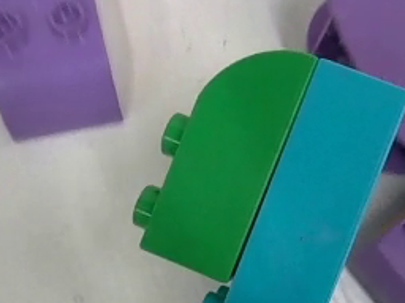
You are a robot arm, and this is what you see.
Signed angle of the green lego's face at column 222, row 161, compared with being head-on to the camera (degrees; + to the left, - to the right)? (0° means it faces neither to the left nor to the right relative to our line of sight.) 10
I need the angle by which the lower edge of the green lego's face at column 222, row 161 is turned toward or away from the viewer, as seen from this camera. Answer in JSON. {"direction": "toward", "degrees": 6}
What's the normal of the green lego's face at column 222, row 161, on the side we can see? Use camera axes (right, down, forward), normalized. (-0.21, -0.12, -0.97)
